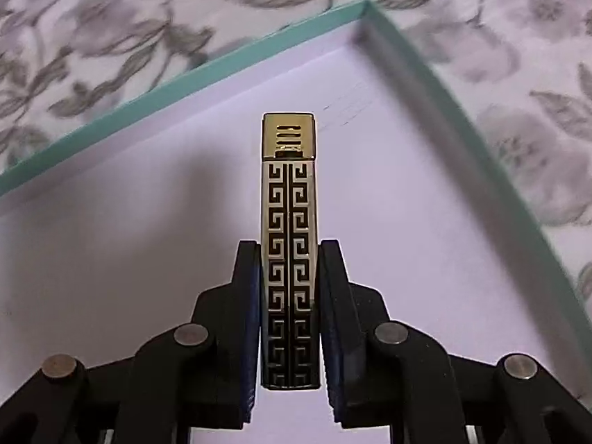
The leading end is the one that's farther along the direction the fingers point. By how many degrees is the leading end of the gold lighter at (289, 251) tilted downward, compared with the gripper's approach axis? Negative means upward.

-54

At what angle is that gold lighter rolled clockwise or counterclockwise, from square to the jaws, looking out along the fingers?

CCW by 1 degree

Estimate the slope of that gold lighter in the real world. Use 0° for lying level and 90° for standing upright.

5 degrees

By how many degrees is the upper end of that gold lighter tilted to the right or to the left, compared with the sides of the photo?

left by 1 degree

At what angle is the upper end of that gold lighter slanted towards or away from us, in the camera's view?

away by 7 degrees

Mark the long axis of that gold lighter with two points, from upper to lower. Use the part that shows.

(286, 113) and (291, 389)

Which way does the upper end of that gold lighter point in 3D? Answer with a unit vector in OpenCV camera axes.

x=-0.02, y=-0.98, z=0.18

